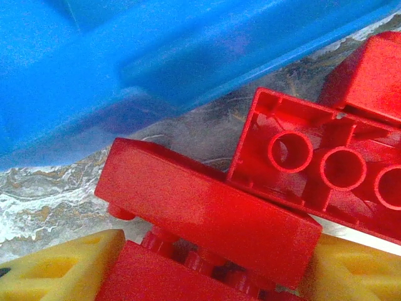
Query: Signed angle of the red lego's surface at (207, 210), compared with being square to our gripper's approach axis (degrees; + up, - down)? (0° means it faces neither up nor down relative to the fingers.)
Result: 27
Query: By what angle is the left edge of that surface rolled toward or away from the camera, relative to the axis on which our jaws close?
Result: Away by 7 degrees
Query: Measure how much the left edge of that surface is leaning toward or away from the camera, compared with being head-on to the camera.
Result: Away by 7 degrees
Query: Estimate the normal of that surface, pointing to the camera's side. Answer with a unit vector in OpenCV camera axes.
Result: [-0.14, -0.03, -0.99]
